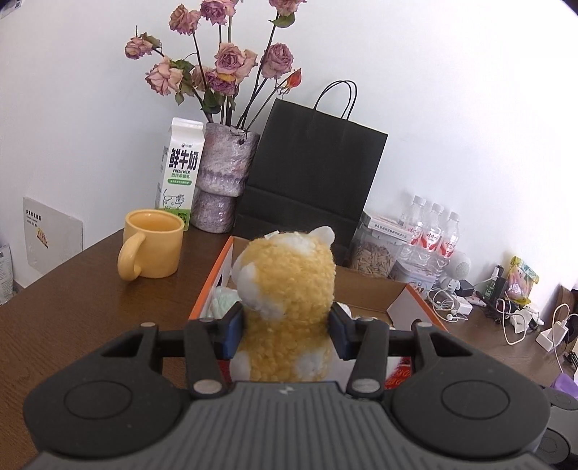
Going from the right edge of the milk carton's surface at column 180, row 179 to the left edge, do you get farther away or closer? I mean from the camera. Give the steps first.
Normal (right, down, forward): x=0.54, y=0.40, z=-0.74
Result: closer

